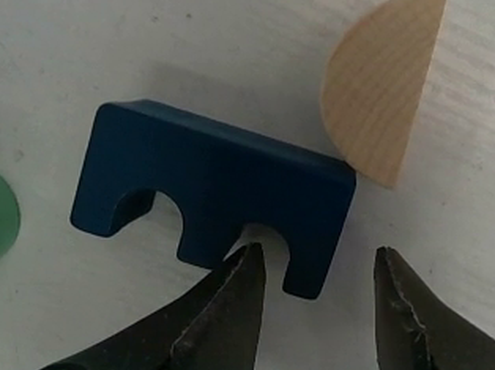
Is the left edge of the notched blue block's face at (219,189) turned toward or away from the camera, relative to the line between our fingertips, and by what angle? Toward the camera by 1°
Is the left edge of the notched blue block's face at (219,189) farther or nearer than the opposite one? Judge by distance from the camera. Farther
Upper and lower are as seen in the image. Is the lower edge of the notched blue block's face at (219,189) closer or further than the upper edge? Further
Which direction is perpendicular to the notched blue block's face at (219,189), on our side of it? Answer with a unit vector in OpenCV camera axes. (-0.14, 0.23, -0.96)
